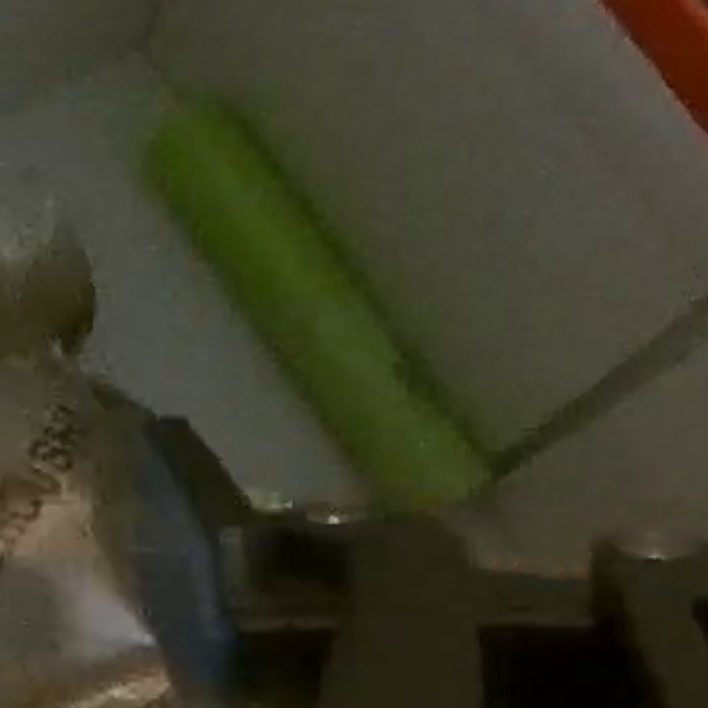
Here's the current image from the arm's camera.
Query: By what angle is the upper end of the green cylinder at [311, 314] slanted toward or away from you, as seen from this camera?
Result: Away by 7 degrees
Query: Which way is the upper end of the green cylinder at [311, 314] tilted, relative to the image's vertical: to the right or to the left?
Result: Left
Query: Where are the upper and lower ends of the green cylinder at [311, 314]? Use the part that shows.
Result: [169, 109] and [449, 518]
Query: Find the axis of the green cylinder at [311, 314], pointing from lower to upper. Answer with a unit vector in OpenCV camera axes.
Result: x=-0.57, y=-0.82, z=0.08
